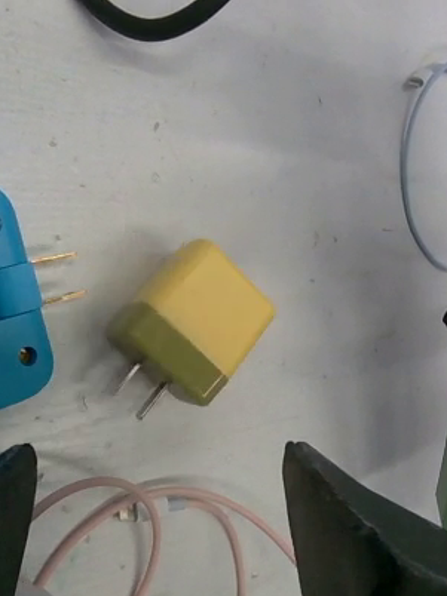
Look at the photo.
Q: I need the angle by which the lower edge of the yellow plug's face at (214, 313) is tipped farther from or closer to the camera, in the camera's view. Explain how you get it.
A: Normal (right, down, forward): [0.60, -0.09, -0.79]
Result: closer by 5 degrees
